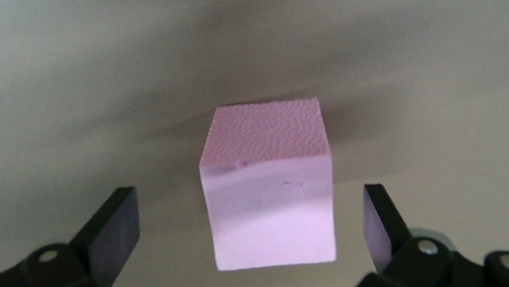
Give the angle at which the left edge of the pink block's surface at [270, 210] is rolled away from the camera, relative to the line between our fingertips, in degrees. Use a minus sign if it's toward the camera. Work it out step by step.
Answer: Normal (right, down, forward): x=-0.04, y=0.55, z=-0.83
Line between the fingertips: x=1.00, y=-0.01, z=-0.05
Result: 0
